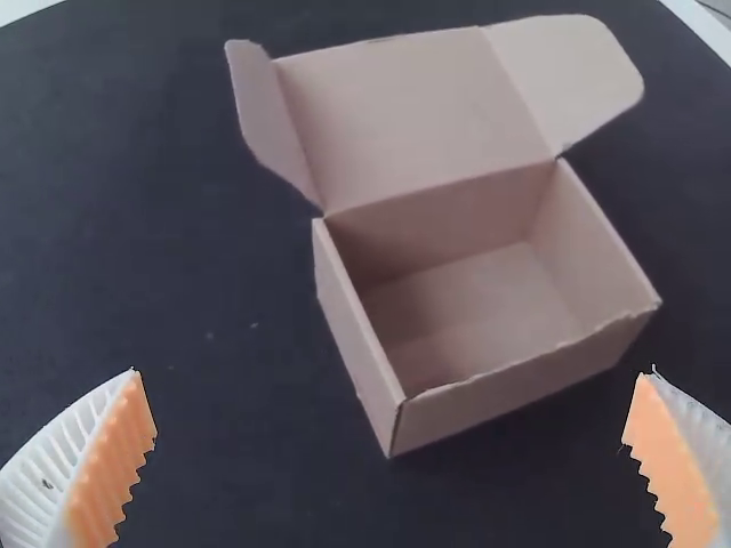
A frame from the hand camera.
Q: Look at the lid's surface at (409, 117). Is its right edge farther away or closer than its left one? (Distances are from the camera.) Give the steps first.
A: Normal (right, down, forward): x=0.15, y=-0.36, z=-0.92
Result: Farther away.
